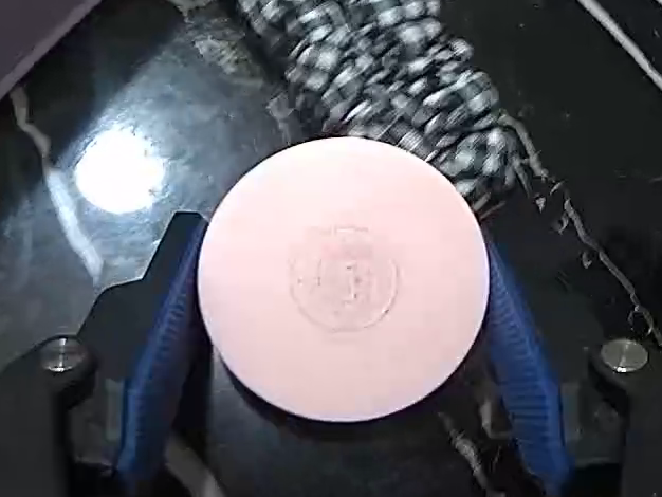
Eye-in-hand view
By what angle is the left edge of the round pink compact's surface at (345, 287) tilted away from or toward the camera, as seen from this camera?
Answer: 2° toward
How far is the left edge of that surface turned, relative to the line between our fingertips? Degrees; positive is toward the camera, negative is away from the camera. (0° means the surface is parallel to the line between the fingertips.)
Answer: 1
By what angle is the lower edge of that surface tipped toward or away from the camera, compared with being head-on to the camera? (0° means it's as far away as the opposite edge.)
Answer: 1° toward
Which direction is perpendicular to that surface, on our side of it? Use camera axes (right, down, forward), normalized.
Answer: x=0.02, y=-0.08, z=-1.00
